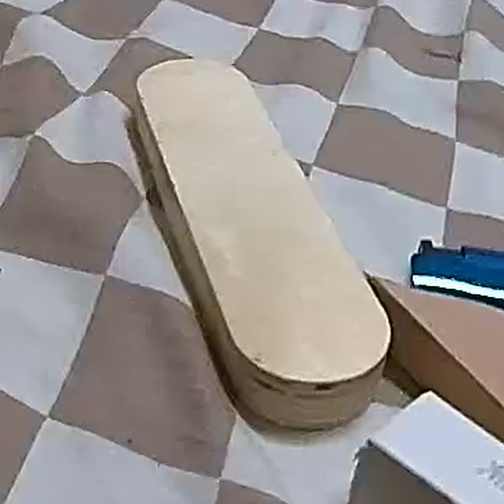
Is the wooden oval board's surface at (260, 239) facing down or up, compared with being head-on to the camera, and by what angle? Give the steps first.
Normal (right, down, forward): [0.04, -0.76, -0.65]
Result: up by 51 degrees
